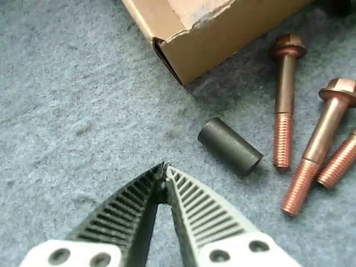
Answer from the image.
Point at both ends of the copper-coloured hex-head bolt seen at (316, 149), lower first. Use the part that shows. (287, 214) and (348, 79)
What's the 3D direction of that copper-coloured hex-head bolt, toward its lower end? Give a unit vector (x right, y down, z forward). (-0.42, 0.91, -0.02)
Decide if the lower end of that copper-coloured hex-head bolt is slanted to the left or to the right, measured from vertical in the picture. to the left
